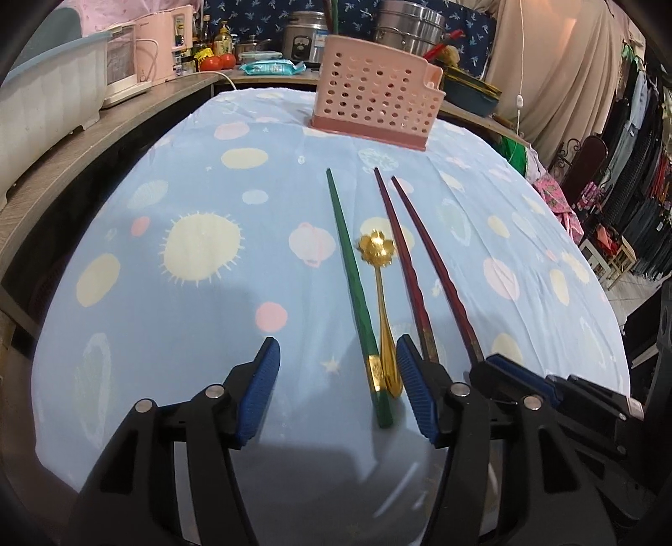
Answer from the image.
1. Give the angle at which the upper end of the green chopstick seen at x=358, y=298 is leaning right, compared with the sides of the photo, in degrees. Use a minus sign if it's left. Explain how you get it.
Ends: upper x=327, y=169; lower x=386, y=427
Result: -13
